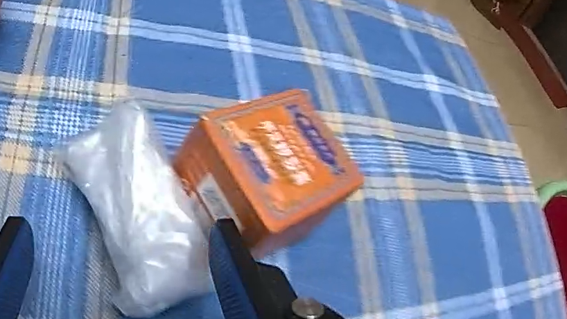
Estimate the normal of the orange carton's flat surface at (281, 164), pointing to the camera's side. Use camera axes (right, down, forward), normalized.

x=0.43, y=-0.52, z=-0.73

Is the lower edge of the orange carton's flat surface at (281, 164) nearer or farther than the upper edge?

Nearer.

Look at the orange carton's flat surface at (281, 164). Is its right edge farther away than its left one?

Yes.

